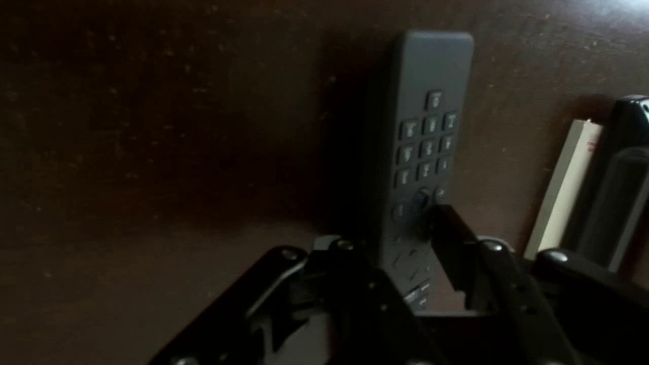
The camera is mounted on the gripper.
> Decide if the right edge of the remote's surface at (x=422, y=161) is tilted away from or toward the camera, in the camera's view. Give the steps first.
Normal (right, down, forward): (0.51, 0.31, -0.80)
Result: Away.
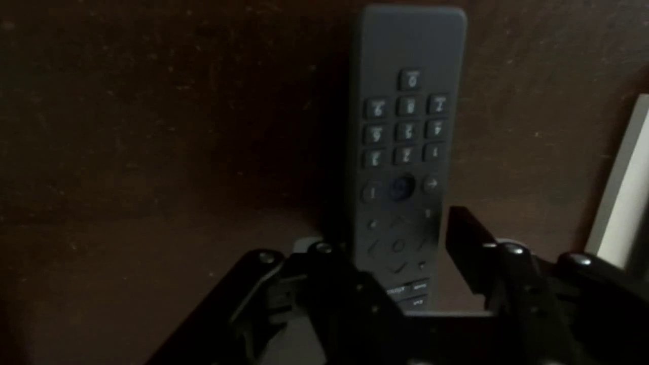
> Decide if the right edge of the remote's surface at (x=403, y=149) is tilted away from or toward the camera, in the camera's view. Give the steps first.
Normal (right, down, forward): (0.30, 0.28, -0.91)
Result: Away.
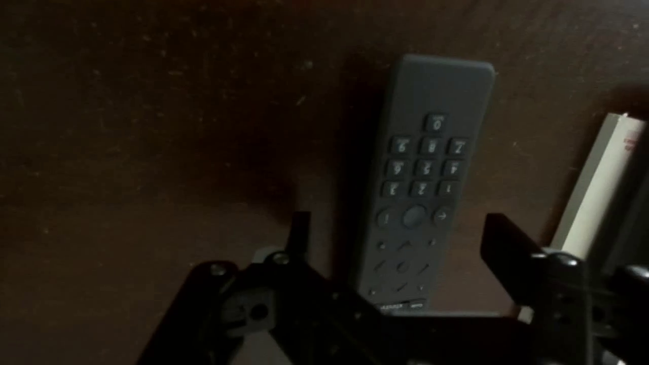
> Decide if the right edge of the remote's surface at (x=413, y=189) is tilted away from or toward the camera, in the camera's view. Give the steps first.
Normal (right, down, forward): (0.27, 0.39, -0.88)
Result: Away.
